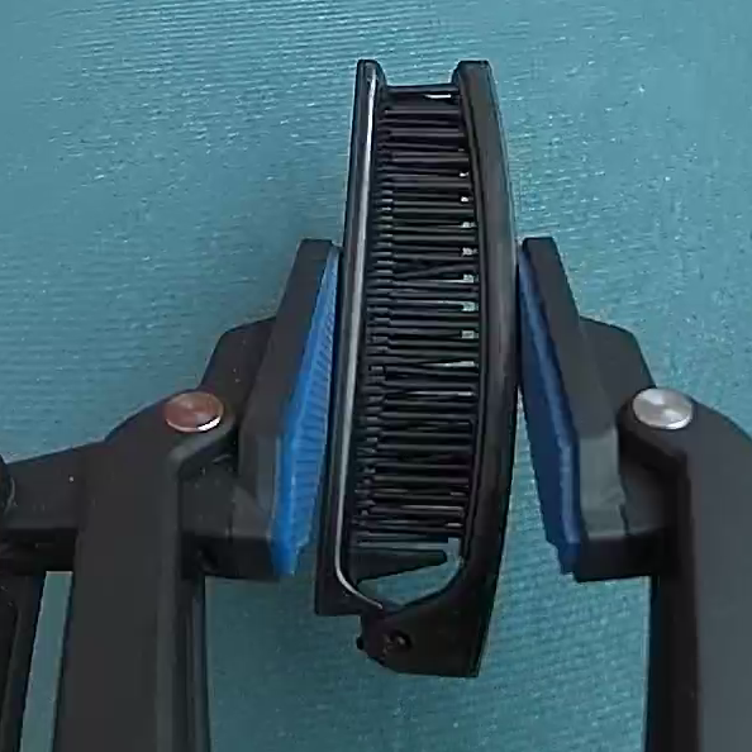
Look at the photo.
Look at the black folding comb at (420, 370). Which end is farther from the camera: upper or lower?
The upper end
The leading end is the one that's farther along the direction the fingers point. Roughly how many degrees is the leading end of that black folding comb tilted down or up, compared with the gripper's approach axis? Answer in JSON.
{"direction": "up", "degrees": 37}
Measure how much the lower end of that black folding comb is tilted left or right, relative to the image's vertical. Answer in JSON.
{"direction": "left", "degrees": 3}
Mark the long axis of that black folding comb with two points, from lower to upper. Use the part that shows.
(406, 677) and (434, 59)
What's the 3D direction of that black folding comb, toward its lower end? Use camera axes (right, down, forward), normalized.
(-0.07, 0.97, -0.25)
